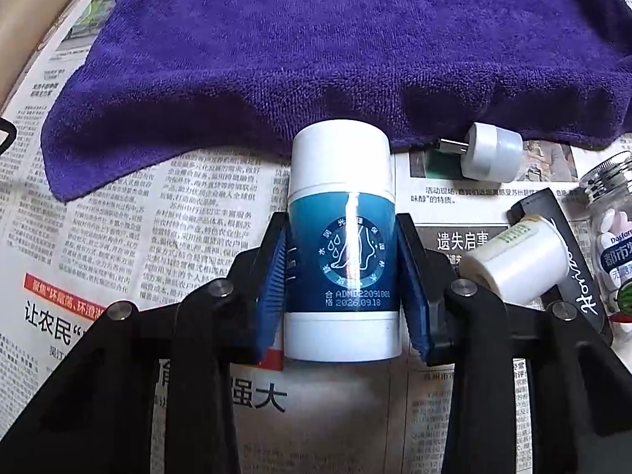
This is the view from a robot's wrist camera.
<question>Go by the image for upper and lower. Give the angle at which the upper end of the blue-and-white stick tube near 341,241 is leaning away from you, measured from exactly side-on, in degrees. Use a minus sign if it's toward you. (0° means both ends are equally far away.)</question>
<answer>9</answer>
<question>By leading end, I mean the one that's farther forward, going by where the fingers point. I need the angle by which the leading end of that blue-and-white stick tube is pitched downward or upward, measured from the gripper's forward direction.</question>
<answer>50 degrees up</answer>
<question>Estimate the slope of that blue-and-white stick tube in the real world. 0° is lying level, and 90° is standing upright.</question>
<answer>7 degrees</answer>
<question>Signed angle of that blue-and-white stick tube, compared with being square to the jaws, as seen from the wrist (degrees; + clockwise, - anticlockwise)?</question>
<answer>3</answer>
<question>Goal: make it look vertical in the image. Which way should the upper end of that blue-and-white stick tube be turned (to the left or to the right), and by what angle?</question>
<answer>turn it 2 degrees left</answer>
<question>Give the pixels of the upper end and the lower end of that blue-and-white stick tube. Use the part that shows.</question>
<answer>346,119 and 335,362</answer>
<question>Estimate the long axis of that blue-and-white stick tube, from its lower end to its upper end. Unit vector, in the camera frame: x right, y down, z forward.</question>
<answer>x=0.06, y=-0.99, z=0.15</answer>
